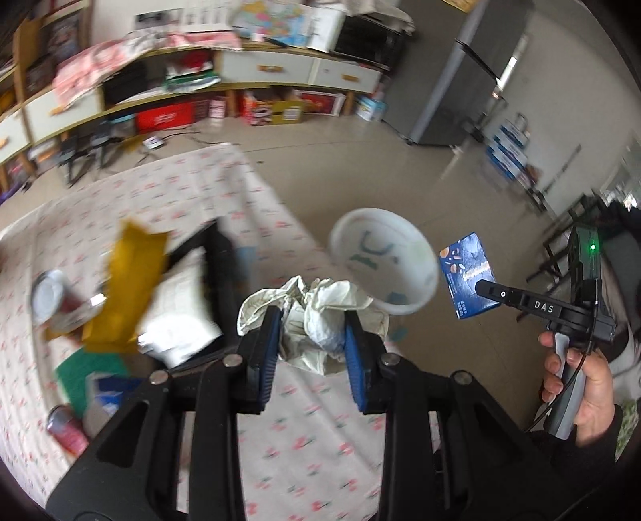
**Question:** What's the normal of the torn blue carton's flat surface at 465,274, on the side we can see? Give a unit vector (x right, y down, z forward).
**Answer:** (-0.69, -0.18, -0.70)

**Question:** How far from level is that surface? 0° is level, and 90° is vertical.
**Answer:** 63 degrees

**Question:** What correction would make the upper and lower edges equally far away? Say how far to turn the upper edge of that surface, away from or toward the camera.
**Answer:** turn it 7 degrees toward the camera

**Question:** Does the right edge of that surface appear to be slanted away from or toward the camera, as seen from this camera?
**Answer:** toward

